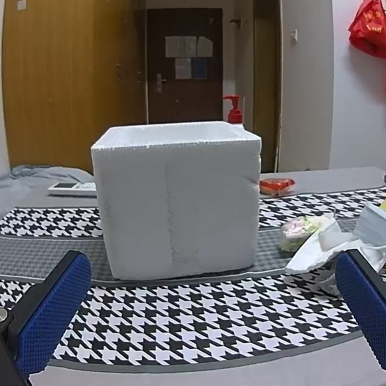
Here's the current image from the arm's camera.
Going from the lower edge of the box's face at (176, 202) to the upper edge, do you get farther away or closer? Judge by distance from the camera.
closer
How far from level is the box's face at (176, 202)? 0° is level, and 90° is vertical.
89 deg
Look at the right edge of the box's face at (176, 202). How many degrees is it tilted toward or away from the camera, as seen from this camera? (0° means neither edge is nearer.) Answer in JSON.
{"direction": "away", "degrees": 7}
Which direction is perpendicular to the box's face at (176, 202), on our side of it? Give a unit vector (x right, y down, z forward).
x=0.17, y=0.34, z=-0.93
